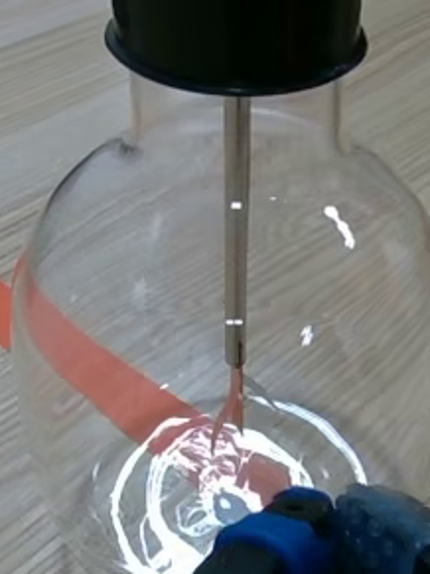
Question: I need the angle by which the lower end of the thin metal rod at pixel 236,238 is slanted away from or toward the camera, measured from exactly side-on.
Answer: away from the camera by 17 deg

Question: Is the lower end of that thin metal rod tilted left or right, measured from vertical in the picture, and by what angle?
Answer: left by 1 deg

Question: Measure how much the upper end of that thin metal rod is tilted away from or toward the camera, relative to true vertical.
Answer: away from the camera by 17 deg

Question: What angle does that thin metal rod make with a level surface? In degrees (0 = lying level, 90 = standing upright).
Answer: 73 deg

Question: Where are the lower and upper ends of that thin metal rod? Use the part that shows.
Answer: 235,367 and 237,97

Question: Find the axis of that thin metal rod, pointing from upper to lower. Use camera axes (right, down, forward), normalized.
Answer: (0.00, 0.94, 0.34)

